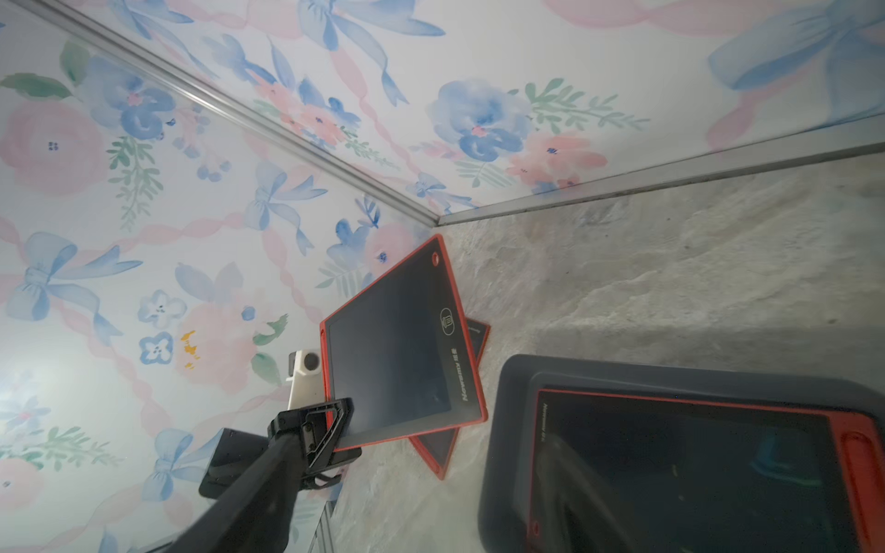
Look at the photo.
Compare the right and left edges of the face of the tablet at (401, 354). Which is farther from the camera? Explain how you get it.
Normal (right, down, forward): (-0.65, -0.17, -0.74)
Result: left

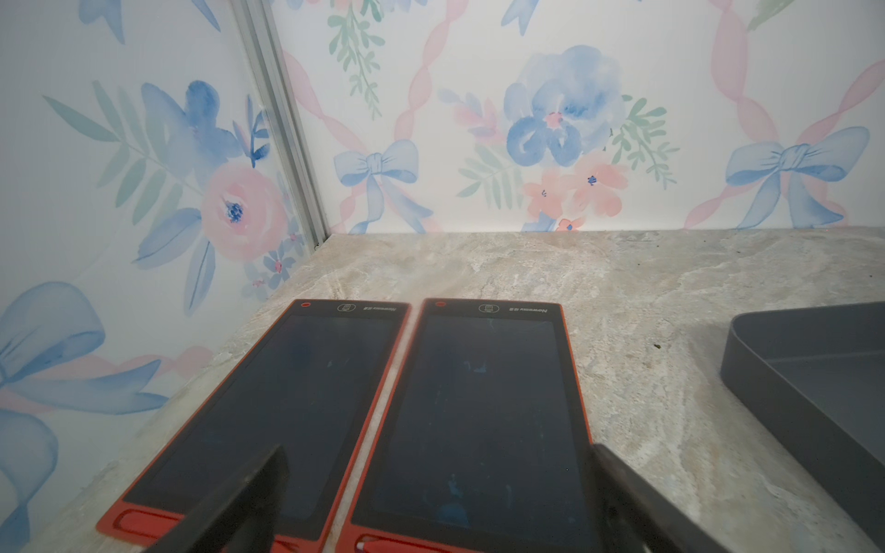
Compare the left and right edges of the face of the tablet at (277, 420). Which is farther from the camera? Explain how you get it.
Normal (right, down, forward): (-0.09, -0.85, -0.52)
Result: left

